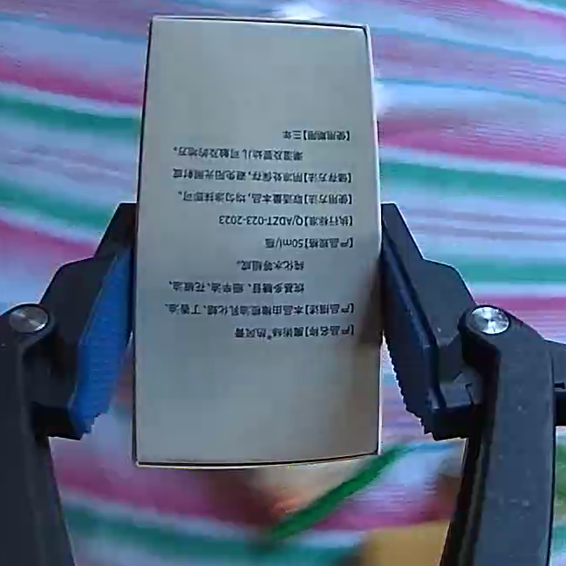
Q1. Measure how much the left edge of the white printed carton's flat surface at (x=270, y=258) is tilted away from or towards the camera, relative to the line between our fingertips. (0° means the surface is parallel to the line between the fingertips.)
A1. Towards by 9°

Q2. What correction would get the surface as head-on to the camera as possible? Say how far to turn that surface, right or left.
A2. Turn it left by 11°

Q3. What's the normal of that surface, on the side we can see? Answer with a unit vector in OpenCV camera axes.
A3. [0.21, -0.01, -0.98]

